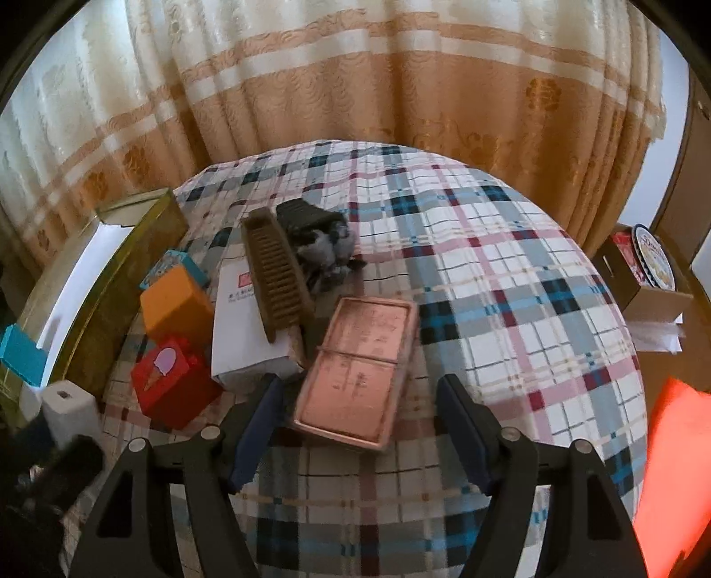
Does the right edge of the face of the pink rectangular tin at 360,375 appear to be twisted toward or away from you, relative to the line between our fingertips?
toward
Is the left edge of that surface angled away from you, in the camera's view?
yes
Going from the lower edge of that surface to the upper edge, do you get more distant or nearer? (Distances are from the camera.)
more distant
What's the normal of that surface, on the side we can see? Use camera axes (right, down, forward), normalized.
[-0.15, -0.64, -0.75]
